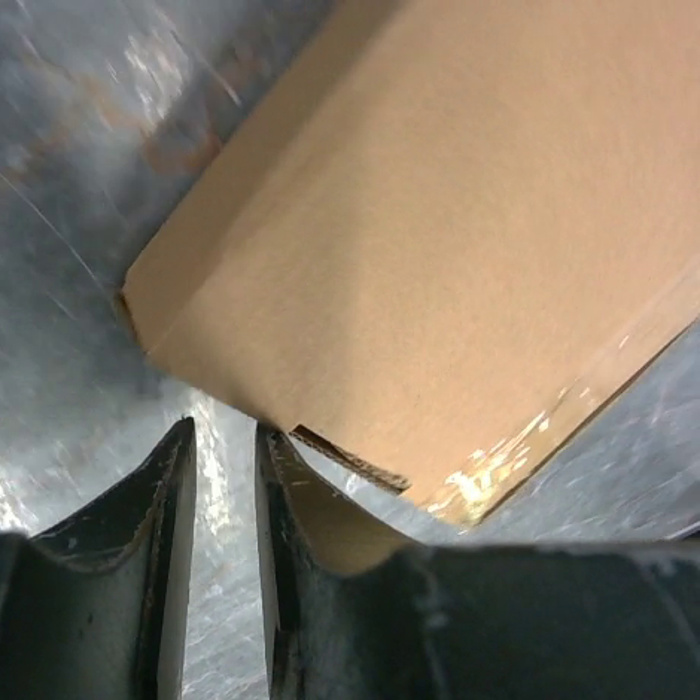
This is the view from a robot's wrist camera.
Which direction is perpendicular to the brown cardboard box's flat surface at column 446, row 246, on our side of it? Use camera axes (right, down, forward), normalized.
(0.42, 0.52, -0.74)
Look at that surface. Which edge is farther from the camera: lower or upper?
the lower edge
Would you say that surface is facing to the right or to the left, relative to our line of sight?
to the right
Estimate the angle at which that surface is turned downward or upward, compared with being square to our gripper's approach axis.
upward by 16°
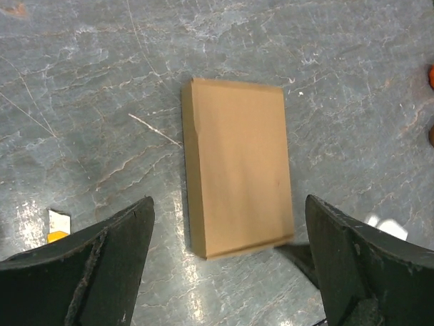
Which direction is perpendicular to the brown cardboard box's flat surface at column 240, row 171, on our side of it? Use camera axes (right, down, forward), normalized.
(0.46, -0.08, -0.88)
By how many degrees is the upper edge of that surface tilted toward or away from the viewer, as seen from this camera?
away from the viewer by 4°
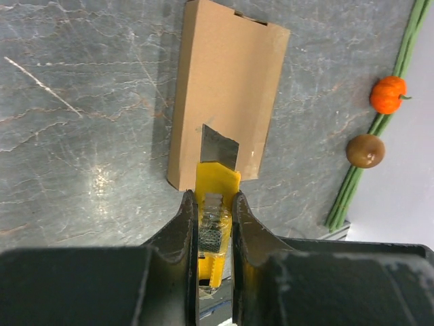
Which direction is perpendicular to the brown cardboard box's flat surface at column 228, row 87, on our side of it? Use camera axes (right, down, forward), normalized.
(0.58, 0.35, -0.74)
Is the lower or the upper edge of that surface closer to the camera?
the upper edge
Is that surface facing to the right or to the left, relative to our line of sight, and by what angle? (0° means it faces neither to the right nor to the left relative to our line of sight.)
to the right by 38°
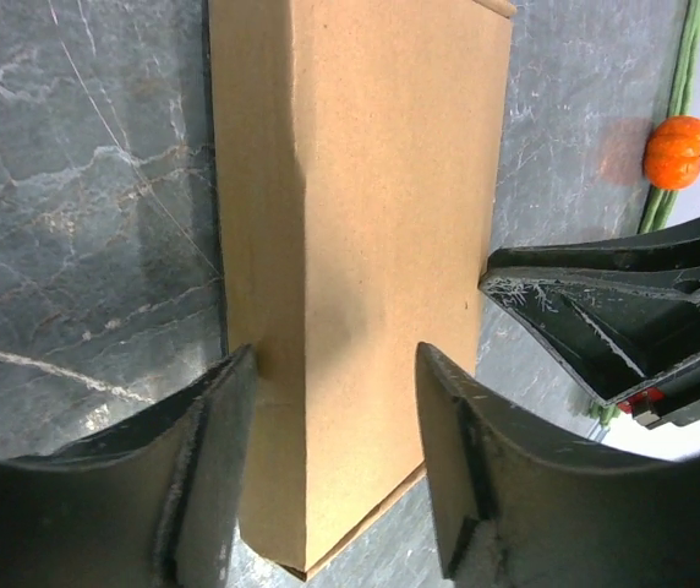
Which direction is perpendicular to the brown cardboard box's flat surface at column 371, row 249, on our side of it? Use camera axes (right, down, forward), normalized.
(0.79, 0.19, -0.59)
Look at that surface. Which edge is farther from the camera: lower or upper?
the lower edge
